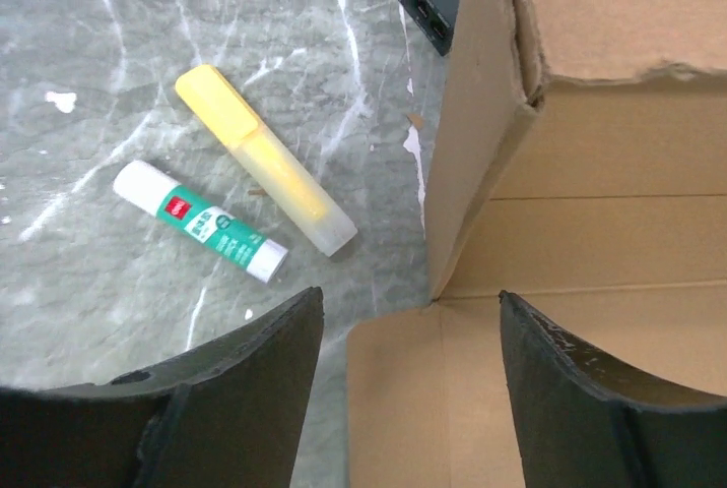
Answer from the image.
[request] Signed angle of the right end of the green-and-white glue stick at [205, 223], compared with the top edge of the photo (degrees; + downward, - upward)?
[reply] 31
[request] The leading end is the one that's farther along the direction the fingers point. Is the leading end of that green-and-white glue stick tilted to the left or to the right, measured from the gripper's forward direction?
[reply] Left
